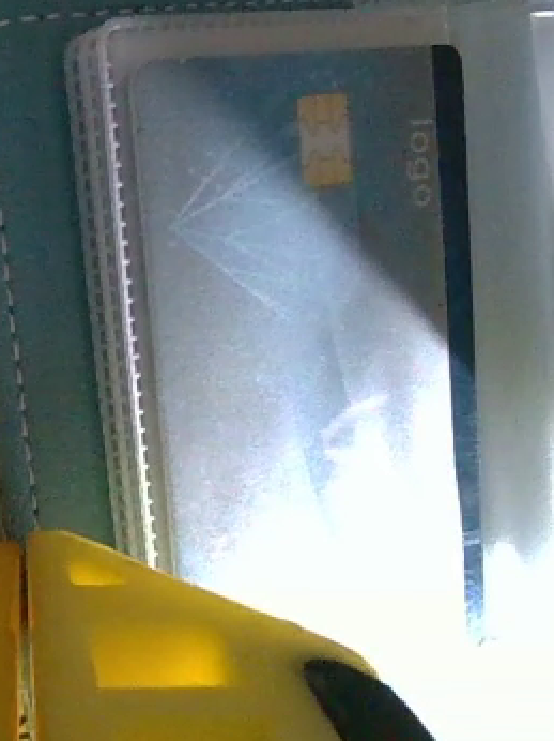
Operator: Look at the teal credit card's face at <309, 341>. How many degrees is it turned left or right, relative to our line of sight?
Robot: 45 degrees right
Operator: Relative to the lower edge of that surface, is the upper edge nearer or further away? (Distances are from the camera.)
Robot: Nearer
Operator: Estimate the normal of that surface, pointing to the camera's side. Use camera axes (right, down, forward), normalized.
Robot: [0.68, 0.17, -0.71]
